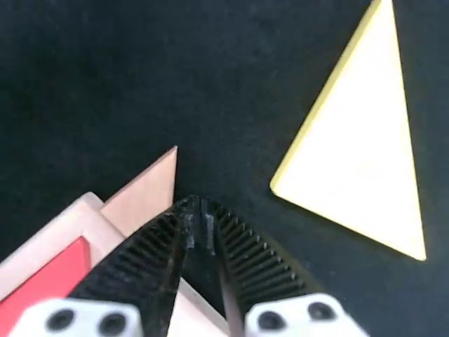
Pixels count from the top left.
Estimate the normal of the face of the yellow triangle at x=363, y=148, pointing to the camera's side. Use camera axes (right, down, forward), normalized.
(0.09, 0.30, -0.95)
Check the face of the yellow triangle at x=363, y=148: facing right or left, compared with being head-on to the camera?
right
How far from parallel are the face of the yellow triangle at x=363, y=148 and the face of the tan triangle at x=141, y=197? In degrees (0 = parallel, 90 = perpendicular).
4 deg
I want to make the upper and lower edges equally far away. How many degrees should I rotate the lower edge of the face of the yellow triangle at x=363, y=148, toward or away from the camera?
turn it toward the camera by 16 deg
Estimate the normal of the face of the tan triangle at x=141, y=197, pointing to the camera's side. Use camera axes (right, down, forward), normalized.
(0.15, 0.32, -0.93)
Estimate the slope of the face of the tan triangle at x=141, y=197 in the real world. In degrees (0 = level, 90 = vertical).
3 deg
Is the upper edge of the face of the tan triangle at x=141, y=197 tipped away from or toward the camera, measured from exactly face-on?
toward
